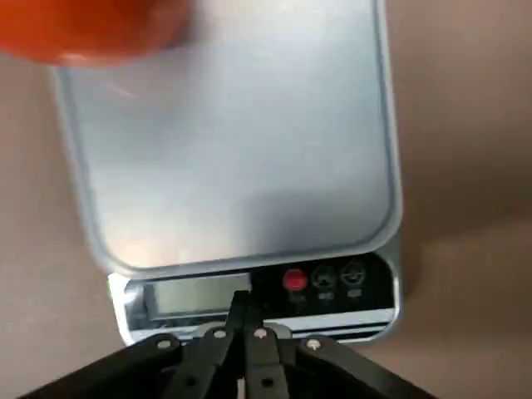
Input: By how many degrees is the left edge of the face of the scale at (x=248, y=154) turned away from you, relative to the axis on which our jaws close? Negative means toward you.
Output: 2
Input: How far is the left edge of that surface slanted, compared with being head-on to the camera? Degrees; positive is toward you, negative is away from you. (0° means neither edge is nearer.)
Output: -6
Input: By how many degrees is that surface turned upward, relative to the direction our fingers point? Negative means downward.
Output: -1
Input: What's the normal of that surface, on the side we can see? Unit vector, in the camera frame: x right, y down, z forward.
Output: (-0.05, 0.12, -0.99)
